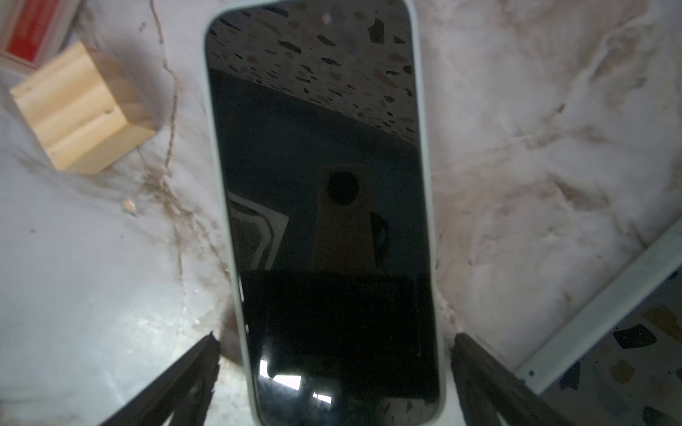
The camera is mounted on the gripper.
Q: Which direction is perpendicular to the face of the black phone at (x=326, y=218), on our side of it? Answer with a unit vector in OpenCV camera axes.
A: x=0.00, y=0.09, z=-1.00
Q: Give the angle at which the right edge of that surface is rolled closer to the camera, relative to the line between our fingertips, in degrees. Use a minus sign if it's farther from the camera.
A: 2
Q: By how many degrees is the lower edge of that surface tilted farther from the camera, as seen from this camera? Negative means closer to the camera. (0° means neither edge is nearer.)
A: 6
